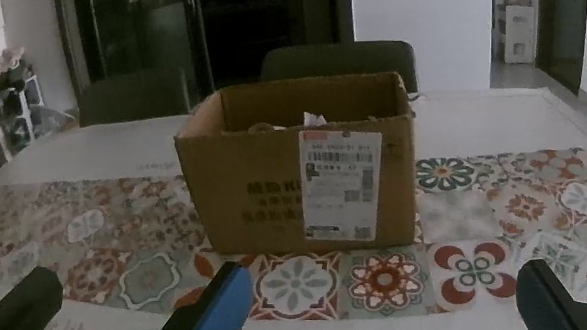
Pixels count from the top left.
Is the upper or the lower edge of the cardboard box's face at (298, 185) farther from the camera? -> the lower edge
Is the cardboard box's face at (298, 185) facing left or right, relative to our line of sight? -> left
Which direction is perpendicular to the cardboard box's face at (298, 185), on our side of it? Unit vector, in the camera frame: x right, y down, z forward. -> x=-0.15, y=0.51, z=-0.85
